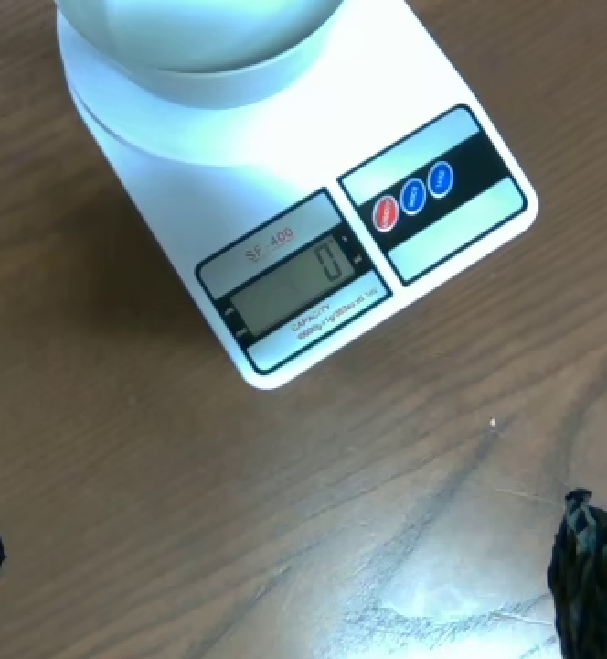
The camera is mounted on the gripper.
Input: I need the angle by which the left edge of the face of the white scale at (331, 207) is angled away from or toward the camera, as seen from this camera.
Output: Toward the camera by 7 degrees.
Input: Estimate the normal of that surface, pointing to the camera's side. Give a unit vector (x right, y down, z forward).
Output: (0.07, -0.06, -1.00)
